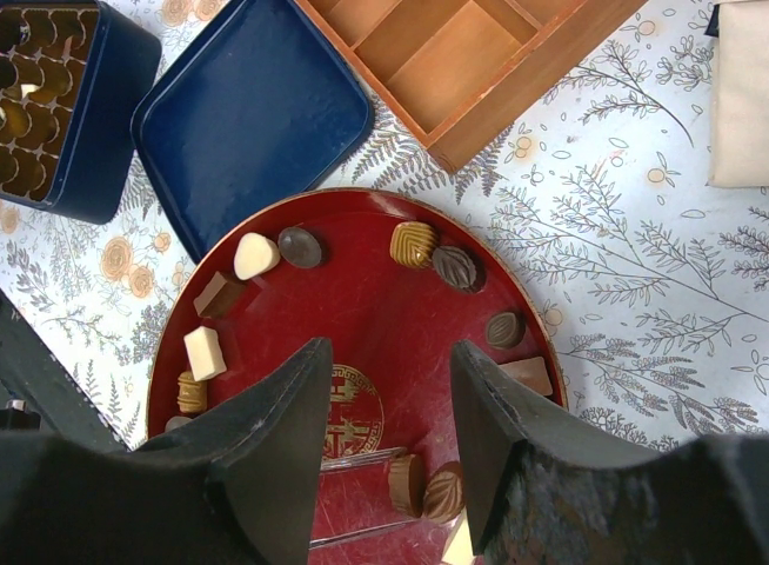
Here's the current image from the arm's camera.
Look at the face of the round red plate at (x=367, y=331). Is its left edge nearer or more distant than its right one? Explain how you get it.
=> Normal (right, down, forward): [-0.42, -0.13, -0.90]
Result: more distant
